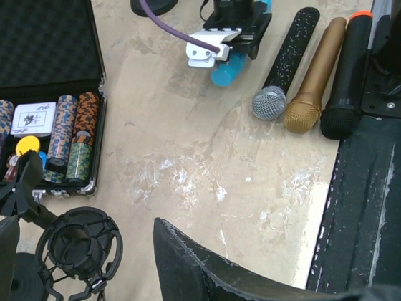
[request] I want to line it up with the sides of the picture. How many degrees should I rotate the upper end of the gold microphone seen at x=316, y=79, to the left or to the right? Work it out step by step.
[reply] Ends: upper x=341, y=17; lower x=294, y=132
Result: Turn it left by 22°.
